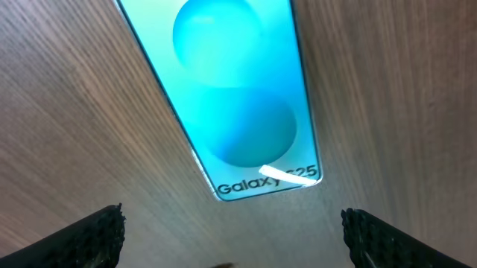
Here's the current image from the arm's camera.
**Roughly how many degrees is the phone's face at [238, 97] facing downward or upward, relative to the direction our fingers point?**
6° down

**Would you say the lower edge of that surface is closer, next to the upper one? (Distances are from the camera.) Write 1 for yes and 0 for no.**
0

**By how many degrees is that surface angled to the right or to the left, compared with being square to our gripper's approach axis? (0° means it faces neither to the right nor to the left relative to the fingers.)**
0°

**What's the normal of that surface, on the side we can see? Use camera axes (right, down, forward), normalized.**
(-0.01, 0.53, -0.85)

